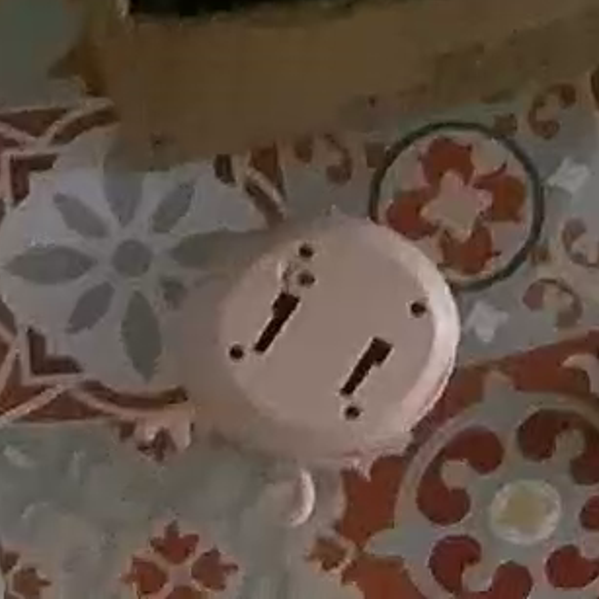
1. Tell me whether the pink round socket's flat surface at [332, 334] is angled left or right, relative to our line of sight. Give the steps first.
Normal (right, down, forward): [0.15, -0.13, -0.98]
Result: Right.
